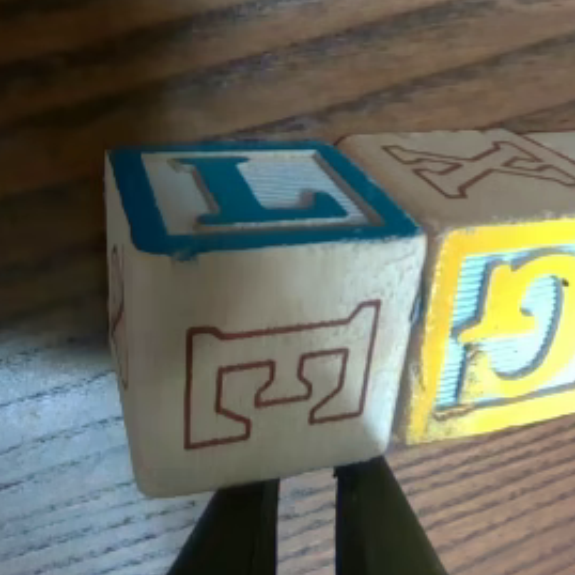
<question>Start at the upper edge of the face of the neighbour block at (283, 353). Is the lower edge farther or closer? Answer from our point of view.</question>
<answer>farther</answer>
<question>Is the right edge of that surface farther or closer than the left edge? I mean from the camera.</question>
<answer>farther</answer>
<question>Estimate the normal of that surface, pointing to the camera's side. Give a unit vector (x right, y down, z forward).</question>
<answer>(0.29, 0.48, -0.83)</answer>
